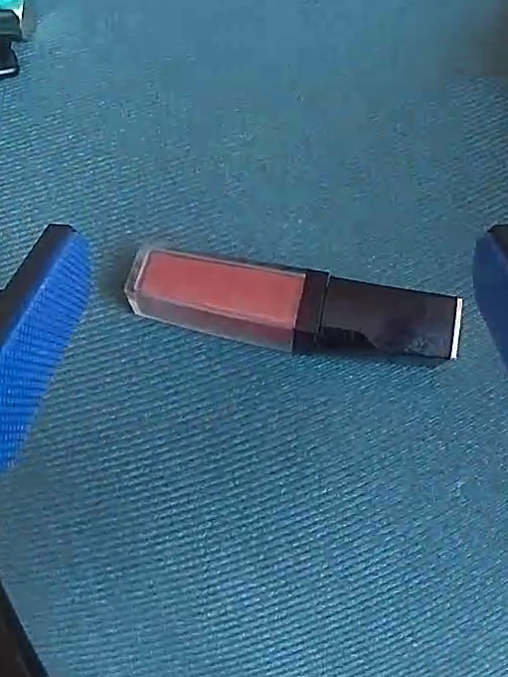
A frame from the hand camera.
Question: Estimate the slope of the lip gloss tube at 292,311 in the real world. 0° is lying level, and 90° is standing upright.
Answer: 2°

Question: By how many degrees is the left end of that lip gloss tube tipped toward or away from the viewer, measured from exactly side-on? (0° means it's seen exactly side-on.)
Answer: 5° away

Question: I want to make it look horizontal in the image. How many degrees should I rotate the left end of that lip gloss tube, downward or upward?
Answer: turn it 10° down

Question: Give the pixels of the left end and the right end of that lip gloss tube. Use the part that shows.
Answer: 127,275 and 459,334

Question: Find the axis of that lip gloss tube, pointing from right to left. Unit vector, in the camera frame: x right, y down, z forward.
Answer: x=-0.97, y=-0.20, z=0.13

